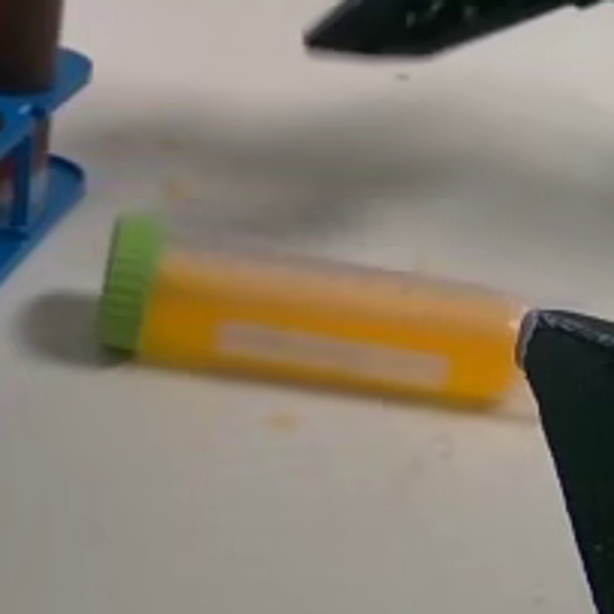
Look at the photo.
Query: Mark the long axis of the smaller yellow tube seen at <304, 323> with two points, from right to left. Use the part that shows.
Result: <523, 352> and <101, 296>
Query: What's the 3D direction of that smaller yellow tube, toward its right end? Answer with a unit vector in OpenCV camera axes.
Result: (0.98, 0.13, 0.12)
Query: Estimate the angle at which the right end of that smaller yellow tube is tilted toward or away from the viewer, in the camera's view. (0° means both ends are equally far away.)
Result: Away from the viewer by 7°
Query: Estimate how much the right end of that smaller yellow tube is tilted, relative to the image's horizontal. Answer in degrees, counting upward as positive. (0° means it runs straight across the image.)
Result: -8
